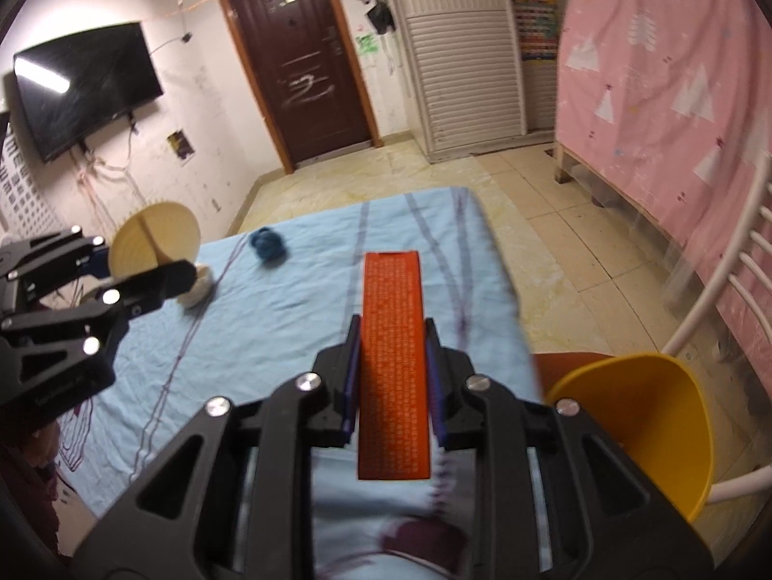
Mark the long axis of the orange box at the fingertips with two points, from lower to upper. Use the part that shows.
column 395, row 480 and column 391, row 251
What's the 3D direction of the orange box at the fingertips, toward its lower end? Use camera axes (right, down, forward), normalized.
[0.01, 0.88, -0.48]
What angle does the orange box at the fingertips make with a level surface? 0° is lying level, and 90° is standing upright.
13°.
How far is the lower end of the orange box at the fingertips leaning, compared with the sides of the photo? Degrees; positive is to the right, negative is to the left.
1
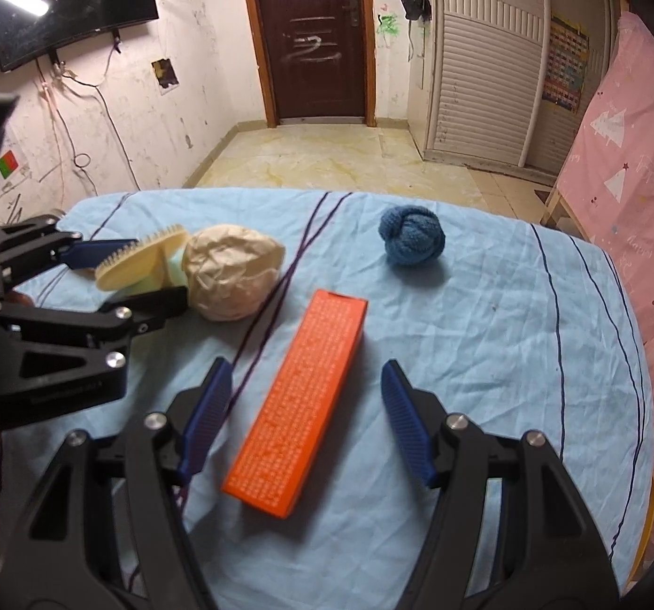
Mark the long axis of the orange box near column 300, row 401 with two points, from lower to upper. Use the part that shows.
column 252, row 508 and column 344, row 291
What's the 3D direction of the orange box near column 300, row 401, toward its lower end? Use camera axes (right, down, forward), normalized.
[-0.33, 0.79, -0.52]
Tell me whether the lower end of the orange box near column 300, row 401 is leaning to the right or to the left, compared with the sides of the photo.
Left.
